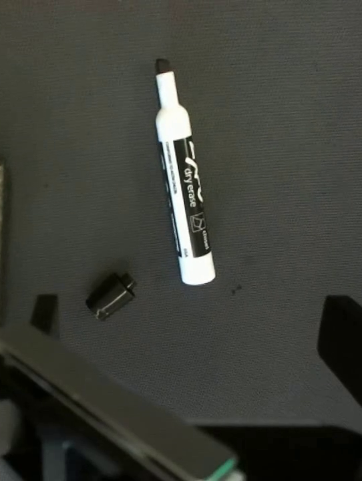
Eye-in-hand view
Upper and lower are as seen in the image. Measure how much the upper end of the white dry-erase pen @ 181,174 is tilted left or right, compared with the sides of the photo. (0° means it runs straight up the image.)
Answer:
Left by 9 degrees.
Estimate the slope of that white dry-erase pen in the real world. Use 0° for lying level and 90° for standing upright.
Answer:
3 degrees.
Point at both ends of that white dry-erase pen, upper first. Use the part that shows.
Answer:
163,57 and 198,285
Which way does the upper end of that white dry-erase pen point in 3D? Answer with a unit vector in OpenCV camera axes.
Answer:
[-0.15, -0.96, -0.25]
